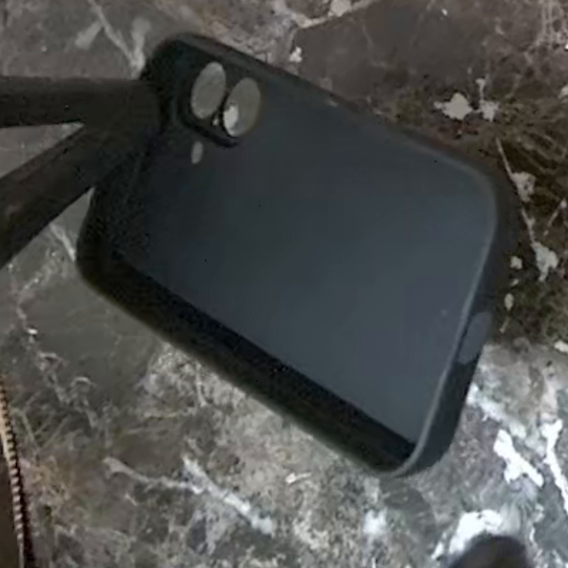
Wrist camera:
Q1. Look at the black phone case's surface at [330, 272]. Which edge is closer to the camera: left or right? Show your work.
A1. Normal (right, down, forward): [-0.82, 0.00, -0.58]
Result: Right.

